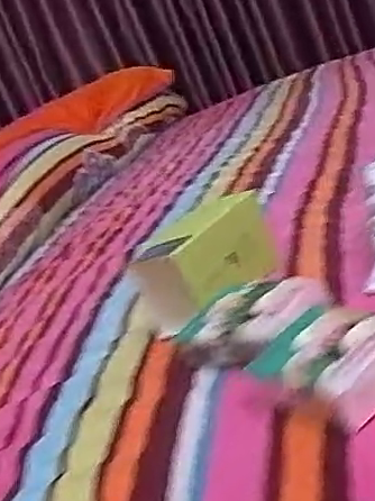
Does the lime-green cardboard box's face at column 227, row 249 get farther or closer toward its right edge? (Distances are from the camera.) Farther.
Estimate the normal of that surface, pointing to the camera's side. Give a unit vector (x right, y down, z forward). (0.71, -0.17, -0.68)
